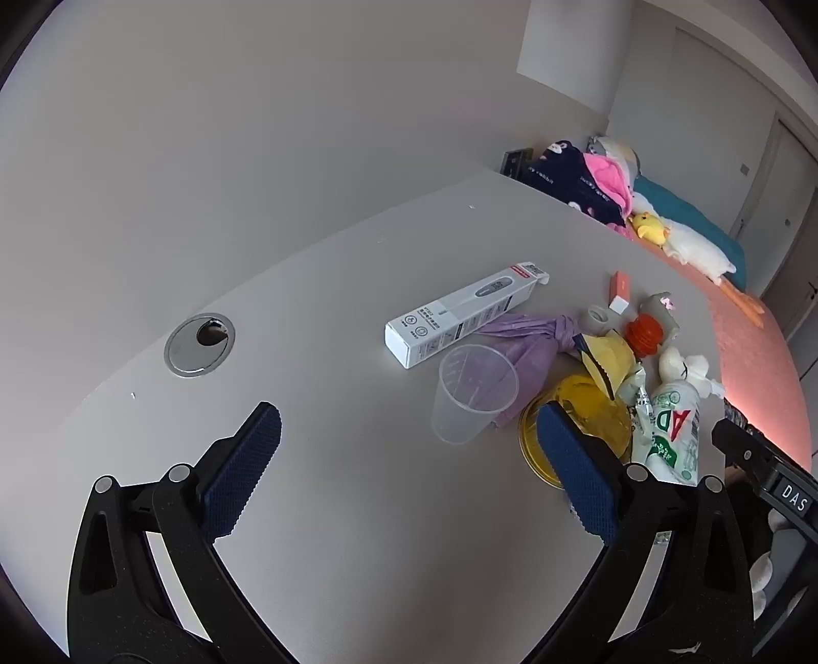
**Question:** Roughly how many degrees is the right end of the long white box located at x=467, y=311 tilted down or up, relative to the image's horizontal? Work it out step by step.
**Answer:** Ends: right x=545, y=269; left x=389, y=352
Result: 28° up

